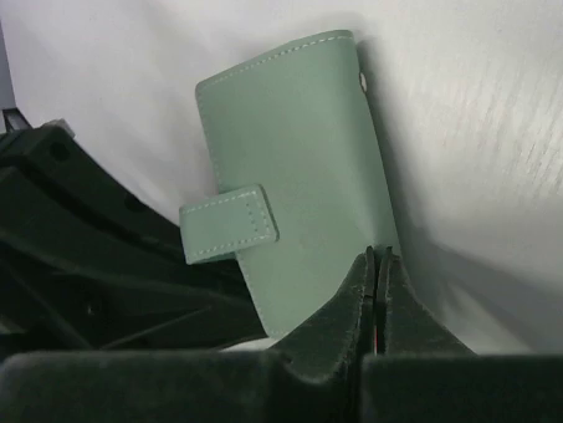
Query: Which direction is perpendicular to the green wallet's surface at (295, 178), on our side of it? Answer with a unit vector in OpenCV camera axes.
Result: [-0.65, 0.24, -0.72]
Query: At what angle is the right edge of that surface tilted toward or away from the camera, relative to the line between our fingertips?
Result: 27° toward the camera
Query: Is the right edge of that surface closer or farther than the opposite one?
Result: closer
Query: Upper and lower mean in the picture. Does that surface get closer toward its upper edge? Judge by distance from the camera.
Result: yes
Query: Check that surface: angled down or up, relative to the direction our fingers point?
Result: up
